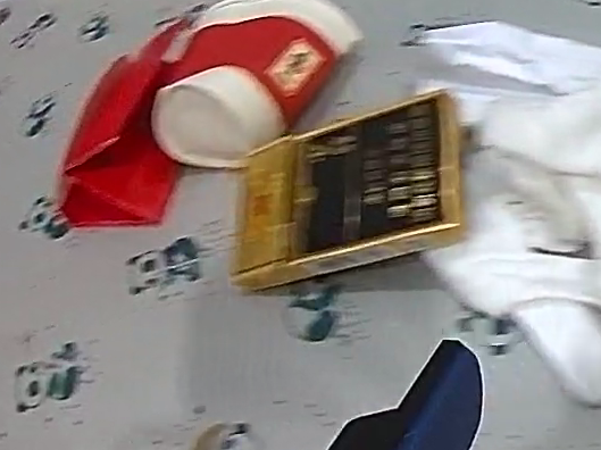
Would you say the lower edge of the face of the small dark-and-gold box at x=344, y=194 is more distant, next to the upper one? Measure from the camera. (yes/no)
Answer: no
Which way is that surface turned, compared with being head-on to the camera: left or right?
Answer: left
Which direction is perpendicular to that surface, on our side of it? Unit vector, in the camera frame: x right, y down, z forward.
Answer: (-0.56, -0.41, -0.72)
